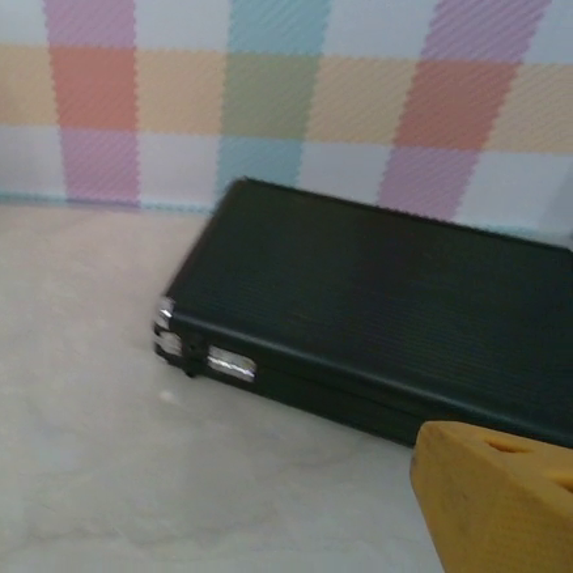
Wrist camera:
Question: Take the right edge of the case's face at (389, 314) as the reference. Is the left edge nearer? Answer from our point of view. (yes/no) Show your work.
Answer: Normal (right, down, forward): (0.16, -0.72, -0.67)
Result: yes

